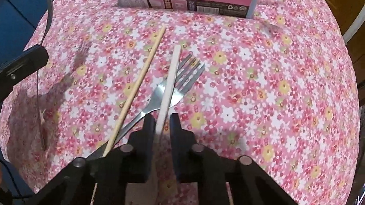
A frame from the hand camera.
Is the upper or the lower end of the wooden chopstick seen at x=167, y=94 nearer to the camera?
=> the lower end
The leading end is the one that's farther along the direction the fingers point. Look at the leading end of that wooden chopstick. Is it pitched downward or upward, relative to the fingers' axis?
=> upward
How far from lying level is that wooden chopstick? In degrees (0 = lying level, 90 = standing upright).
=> 4 degrees
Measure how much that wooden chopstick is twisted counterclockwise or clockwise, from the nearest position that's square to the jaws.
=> clockwise by 16 degrees
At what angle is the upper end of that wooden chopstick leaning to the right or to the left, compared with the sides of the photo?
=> to the right by 13 degrees
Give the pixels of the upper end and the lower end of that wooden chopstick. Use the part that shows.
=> x=178, y=45 and x=155, y=144
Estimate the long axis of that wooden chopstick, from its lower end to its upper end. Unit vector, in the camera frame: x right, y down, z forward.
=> [0.20, -0.96, 0.18]
